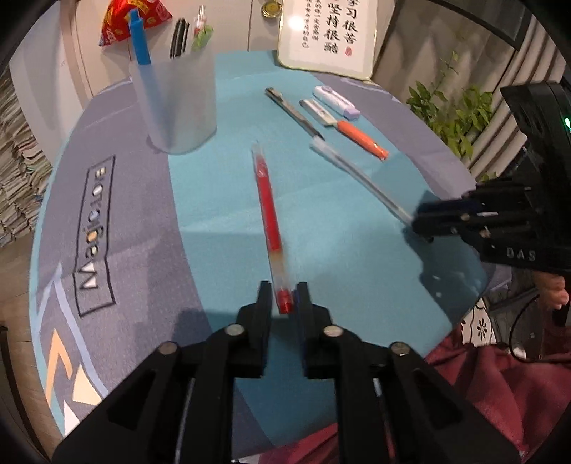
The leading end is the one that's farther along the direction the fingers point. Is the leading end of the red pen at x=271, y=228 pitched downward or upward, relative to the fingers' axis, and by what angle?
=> 47 degrees upward
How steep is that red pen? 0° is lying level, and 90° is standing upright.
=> 0 degrees
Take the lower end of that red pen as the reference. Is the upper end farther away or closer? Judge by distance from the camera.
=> farther away
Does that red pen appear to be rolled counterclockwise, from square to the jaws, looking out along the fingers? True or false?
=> true
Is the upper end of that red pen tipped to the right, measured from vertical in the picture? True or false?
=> false
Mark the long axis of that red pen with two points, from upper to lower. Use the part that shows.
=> x=257, y=143 and x=286, y=313
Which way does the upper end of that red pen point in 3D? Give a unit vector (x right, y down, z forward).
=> (-0.18, -0.87, 0.45)
